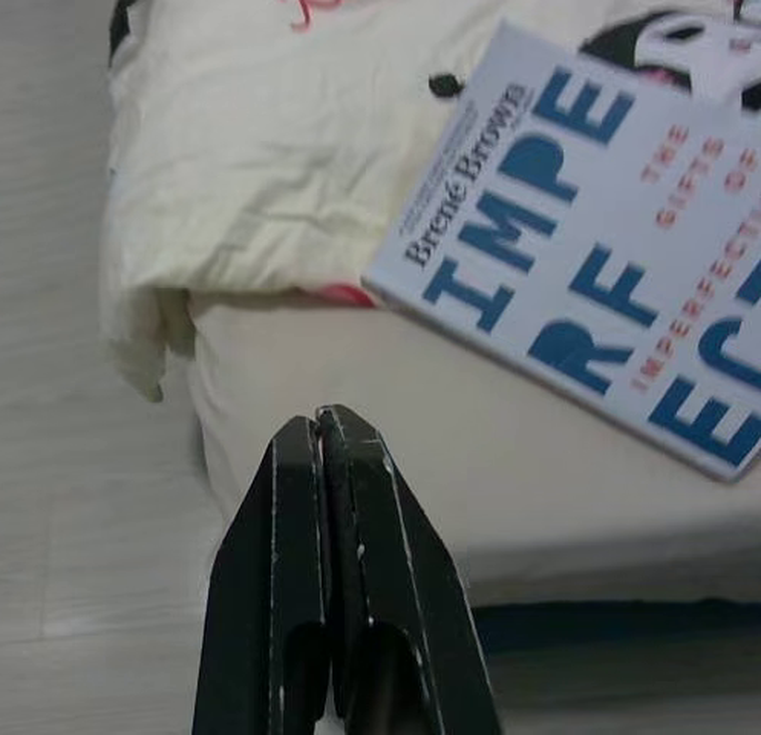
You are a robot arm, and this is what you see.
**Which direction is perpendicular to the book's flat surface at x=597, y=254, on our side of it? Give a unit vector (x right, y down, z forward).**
x=-0.26, y=0.01, z=-0.97

